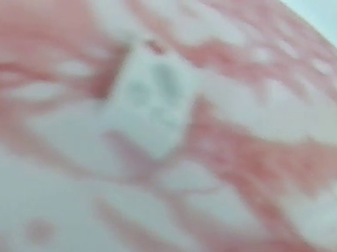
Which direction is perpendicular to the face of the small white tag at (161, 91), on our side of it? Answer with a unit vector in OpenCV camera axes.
x=0.54, y=-0.50, z=-0.68
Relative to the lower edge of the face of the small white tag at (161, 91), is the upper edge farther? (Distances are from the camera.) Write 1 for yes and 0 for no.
1
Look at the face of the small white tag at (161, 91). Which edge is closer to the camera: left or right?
Left
